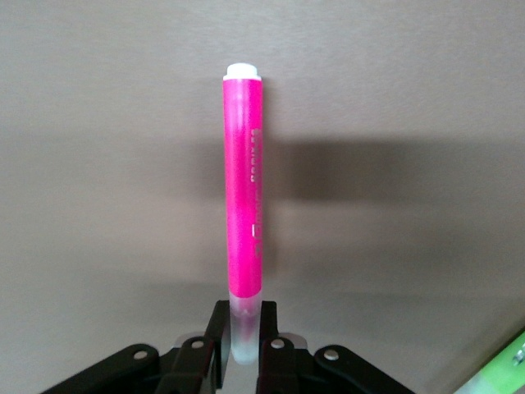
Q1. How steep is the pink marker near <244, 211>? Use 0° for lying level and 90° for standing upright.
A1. 3°

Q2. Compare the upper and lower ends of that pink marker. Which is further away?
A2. the lower end

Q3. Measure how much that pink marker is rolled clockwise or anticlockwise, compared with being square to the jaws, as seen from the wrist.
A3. clockwise by 2°

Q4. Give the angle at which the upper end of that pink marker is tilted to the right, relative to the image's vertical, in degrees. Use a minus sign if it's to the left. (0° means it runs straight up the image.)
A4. 0

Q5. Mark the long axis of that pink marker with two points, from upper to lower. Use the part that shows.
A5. <243, 63> and <245, 364>

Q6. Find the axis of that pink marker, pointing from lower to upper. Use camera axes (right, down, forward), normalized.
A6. x=0.01, y=-0.97, z=-0.24

